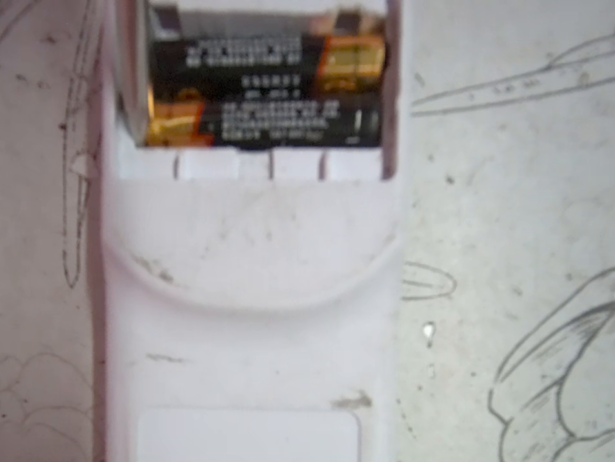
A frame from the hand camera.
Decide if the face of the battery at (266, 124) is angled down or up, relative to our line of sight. up
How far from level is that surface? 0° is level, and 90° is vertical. 9°
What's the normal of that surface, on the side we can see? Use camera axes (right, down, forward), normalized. x=0.10, y=-0.41, z=-0.91
